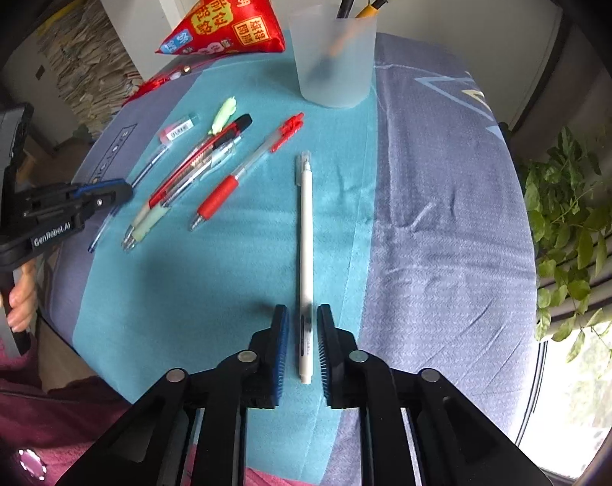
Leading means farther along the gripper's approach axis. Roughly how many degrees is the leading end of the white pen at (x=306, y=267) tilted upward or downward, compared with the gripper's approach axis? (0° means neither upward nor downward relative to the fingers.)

Upward by 56 degrees

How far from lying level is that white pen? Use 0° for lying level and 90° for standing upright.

1 degree

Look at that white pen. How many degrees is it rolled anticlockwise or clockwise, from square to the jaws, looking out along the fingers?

0 degrees

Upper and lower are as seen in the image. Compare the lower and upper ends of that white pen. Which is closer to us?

The lower end

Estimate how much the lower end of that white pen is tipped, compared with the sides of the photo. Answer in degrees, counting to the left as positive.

0

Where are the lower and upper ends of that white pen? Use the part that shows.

(x=306, y=383) and (x=306, y=151)

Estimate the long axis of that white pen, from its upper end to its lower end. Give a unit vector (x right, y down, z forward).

(0.00, 0.94, -0.35)

